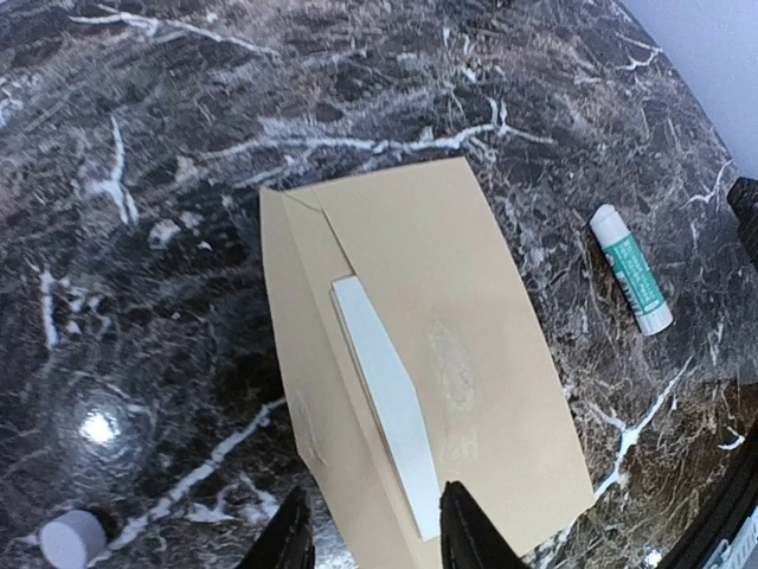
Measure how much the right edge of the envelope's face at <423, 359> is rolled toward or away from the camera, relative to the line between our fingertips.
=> 14° away
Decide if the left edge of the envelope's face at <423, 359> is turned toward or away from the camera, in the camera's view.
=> toward
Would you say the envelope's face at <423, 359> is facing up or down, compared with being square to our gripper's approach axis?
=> up
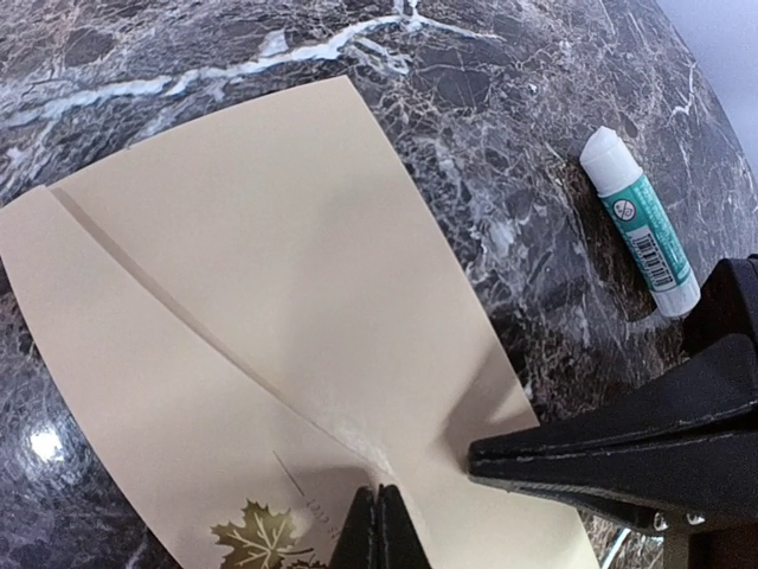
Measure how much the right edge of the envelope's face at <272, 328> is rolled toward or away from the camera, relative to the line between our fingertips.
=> 23° away
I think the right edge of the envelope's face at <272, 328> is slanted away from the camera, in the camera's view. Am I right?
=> yes
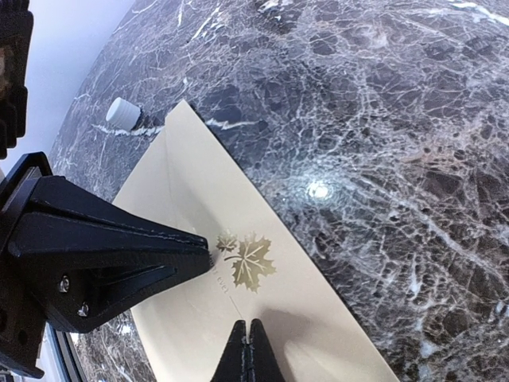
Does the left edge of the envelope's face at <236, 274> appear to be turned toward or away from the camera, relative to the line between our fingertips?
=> away
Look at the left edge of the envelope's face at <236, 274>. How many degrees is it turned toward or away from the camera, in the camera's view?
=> 39° away
